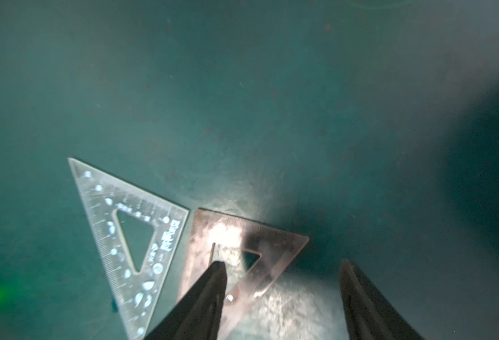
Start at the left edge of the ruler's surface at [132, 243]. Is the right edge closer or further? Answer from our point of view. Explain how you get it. Normal (right, down, forward): [-0.23, -0.04, -0.97]
Result: closer
